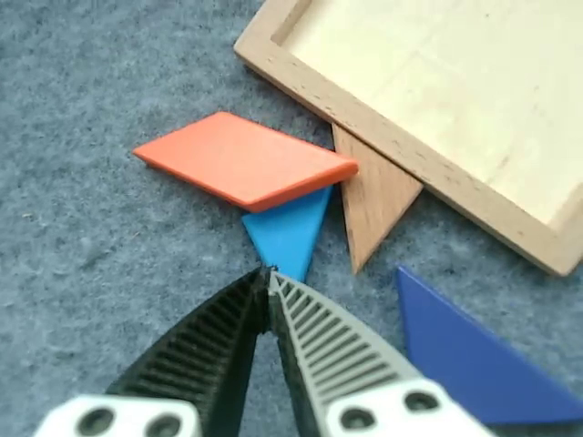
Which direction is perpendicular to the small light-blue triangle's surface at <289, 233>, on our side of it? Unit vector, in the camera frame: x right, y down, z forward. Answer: [-0.18, -0.07, -0.98]
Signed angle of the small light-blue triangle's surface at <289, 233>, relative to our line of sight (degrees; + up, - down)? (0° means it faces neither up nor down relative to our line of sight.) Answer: 2
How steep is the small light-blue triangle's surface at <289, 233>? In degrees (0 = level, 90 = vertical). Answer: 2 degrees.
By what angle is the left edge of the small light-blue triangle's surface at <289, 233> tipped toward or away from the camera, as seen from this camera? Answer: Away from the camera by 11 degrees.
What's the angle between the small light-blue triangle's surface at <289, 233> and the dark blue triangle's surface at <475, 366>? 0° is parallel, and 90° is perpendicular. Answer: 3 degrees.
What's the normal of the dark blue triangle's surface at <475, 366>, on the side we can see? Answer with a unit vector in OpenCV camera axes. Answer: [-0.18, -0.12, -0.98]
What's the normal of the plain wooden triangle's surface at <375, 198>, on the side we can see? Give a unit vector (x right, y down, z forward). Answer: [-0.17, -0.07, -0.98]
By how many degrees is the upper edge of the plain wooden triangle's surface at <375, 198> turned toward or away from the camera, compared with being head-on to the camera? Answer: Away from the camera by 7 degrees.
